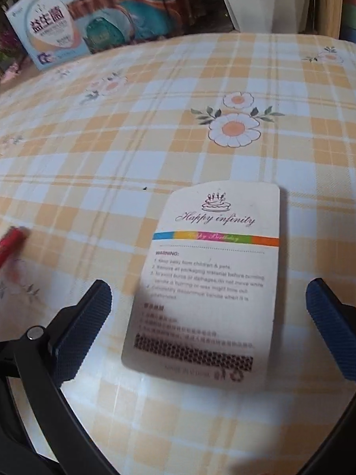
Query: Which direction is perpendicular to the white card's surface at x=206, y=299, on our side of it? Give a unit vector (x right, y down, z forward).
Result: x=-0.27, y=-0.39, z=-0.88
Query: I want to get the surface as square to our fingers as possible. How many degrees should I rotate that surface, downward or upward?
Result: Turn it down by 44°.
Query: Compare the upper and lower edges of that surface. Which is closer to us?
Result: Lower.
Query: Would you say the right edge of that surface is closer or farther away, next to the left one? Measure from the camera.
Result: Closer.
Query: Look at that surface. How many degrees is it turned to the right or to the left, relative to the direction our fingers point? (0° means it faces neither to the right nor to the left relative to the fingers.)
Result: Left by 13°.
